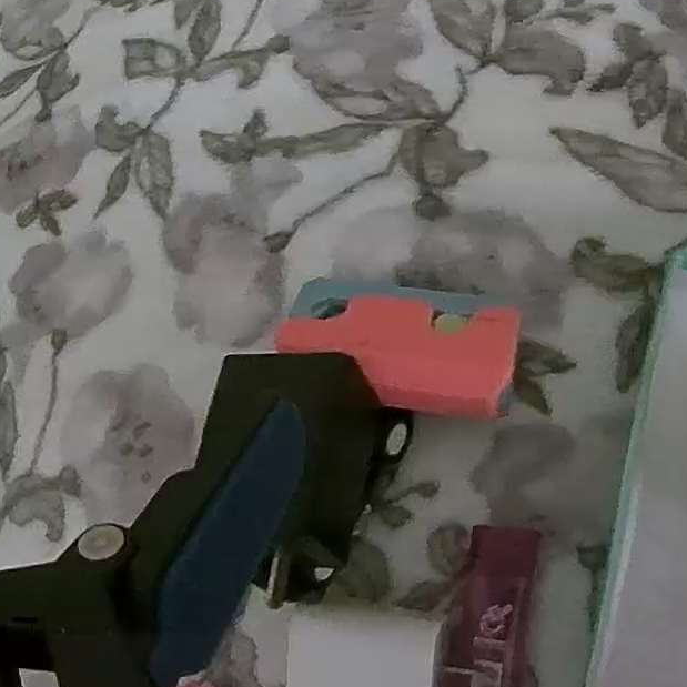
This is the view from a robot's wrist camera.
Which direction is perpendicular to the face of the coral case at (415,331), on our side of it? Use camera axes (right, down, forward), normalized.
[-0.14, -0.72, -0.68]

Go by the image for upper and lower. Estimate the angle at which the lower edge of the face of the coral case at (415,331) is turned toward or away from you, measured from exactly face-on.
47 deg toward me

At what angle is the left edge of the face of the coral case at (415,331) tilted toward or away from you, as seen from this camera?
6 deg away from me

